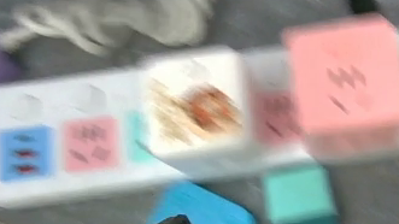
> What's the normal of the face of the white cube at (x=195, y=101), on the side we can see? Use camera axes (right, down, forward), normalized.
x=-0.28, y=-0.25, z=-0.93
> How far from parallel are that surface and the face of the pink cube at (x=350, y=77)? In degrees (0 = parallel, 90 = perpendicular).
2 degrees
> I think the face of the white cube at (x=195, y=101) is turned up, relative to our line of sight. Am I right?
yes
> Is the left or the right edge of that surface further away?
the left edge
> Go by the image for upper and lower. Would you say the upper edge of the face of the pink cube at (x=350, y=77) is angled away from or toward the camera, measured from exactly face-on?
away from the camera
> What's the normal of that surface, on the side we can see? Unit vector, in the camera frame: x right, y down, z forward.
x=-0.28, y=-0.28, z=-0.92
